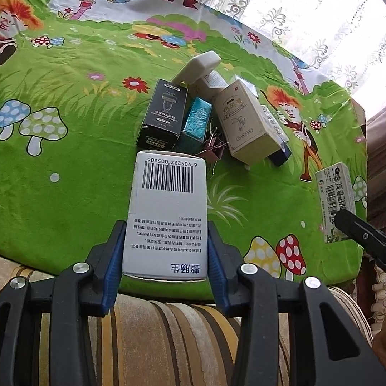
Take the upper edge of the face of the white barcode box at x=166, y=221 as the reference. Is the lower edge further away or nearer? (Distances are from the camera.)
nearer
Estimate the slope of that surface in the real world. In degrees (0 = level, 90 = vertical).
10 degrees
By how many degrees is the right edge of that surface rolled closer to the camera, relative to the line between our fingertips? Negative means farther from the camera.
-8
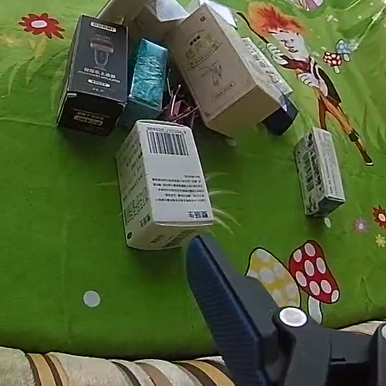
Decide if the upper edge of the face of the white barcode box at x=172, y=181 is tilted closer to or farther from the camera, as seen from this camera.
farther from the camera
